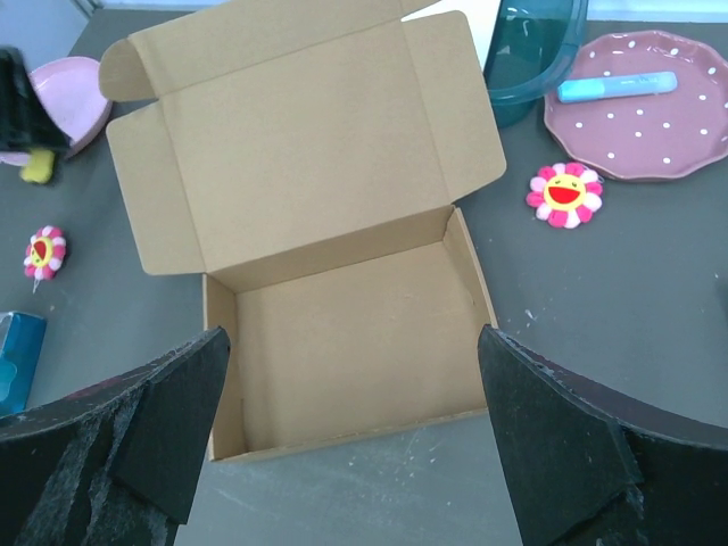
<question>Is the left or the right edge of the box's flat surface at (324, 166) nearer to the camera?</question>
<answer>right</answer>
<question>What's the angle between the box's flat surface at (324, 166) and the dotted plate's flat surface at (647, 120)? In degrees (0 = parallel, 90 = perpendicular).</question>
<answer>24°</answer>
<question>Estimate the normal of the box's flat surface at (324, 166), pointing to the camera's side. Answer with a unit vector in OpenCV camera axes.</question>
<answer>[-0.10, 0.04, -0.99]</answer>
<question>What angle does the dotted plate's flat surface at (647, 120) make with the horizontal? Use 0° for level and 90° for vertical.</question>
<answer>0°</answer>
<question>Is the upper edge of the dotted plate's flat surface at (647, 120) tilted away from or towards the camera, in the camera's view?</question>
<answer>away</answer>
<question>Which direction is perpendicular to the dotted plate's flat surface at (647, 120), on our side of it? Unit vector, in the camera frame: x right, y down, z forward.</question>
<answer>[-0.19, -0.36, -0.91]</answer>
